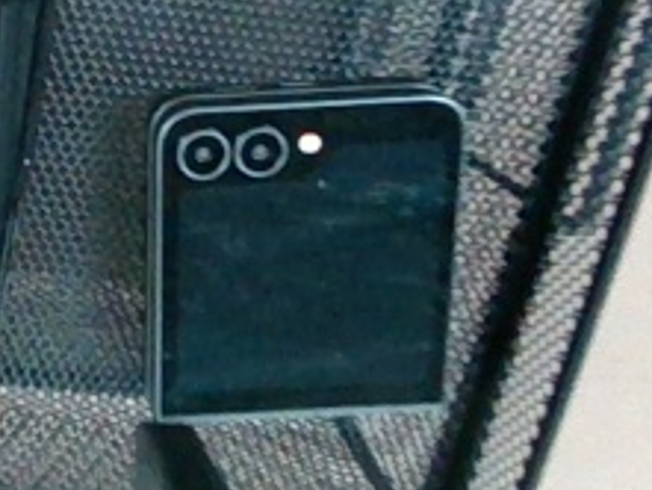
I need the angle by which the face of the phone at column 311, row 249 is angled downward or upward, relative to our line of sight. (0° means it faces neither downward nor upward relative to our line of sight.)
27 degrees down
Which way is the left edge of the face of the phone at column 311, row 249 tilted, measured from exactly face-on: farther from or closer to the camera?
closer
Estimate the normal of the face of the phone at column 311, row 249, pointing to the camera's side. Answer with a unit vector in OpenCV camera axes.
[0.36, 0.41, -0.84]
